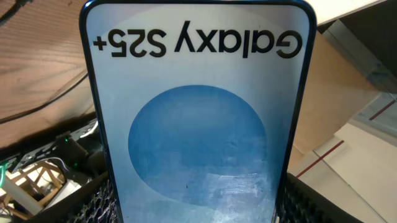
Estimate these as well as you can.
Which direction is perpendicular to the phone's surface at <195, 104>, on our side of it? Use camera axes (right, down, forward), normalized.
(0.00, 0.37, -0.93)
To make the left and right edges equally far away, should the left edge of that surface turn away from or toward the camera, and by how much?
turn it toward the camera by 1°
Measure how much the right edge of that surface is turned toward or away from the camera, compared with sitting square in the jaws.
away from the camera by 1°
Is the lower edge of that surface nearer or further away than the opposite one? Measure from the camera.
further away
